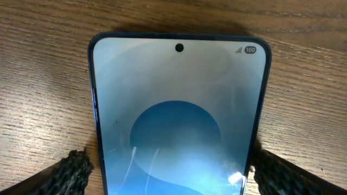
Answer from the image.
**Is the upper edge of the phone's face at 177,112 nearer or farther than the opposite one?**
Nearer

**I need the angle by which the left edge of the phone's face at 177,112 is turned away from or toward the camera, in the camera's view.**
0 deg

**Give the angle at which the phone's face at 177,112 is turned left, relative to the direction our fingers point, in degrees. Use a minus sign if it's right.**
1

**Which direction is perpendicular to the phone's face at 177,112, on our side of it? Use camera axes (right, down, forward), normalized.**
x=-0.02, y=0.30, z=-0.95

